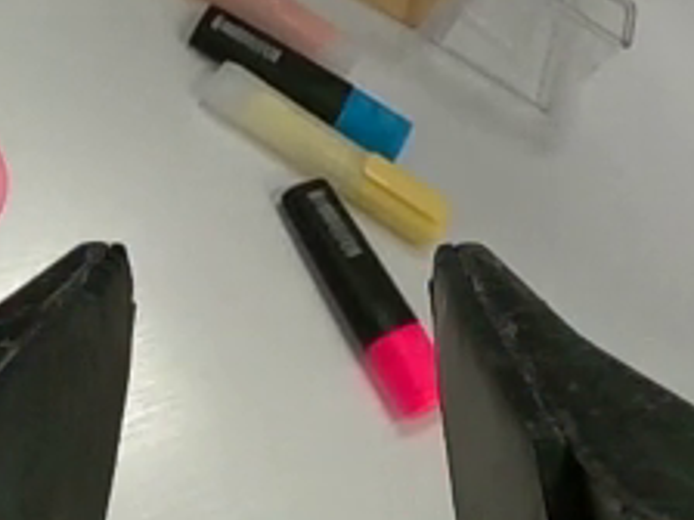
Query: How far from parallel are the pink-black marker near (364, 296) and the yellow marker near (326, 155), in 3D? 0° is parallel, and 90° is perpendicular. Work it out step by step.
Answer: Ends: lower (433, 410); upper (297, 185)
Axis, upper to lower (right, down, forward): x=0.51, y=0.83, z=-0.22
Other ends: right (445, 232); left (208, 78)
Other axis, left to right: x=0.84, y=0.54, z=0.12
Result: 33°.
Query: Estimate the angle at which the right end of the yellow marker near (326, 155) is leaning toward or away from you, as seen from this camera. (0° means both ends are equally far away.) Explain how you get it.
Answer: Ends: right (445, 232); left (208, 78)
Axis, left to right (right, down, forward): x=0.84, y=0.54, z=0.12
Result: Away from me by 3°.
